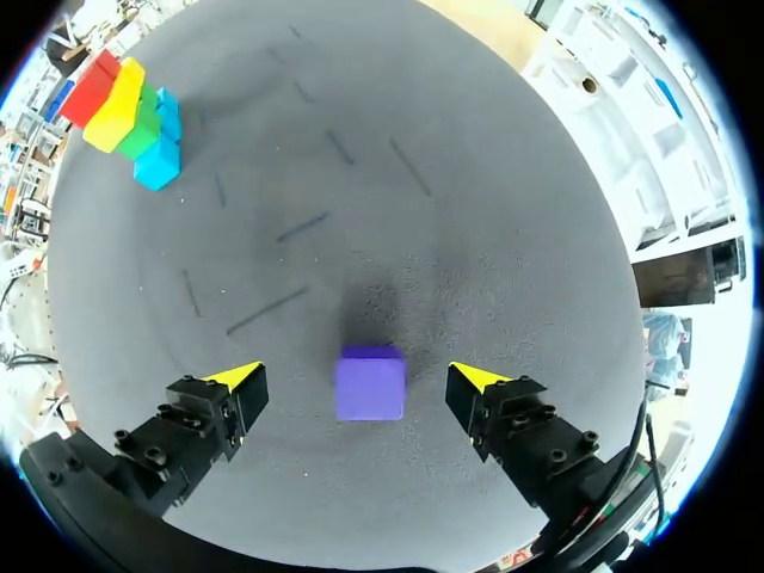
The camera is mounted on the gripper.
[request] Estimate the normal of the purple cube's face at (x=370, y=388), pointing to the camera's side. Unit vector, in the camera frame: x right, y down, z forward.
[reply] x=0.06, y=-0.06, z=-1.00
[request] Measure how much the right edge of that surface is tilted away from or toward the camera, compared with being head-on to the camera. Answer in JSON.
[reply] {"direction": "away", "degrees": 1}
